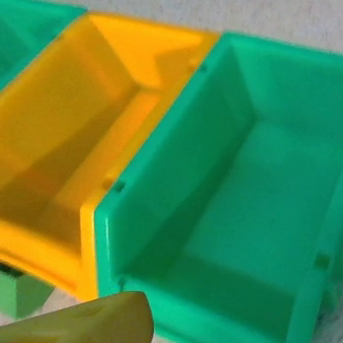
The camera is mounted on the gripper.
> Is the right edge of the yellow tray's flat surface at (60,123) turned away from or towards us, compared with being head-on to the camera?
away
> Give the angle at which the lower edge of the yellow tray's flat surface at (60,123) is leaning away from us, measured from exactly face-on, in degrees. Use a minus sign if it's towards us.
15
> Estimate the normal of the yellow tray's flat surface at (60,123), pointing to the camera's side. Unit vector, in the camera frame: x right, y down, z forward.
(0.72, 0.27, -0.63)
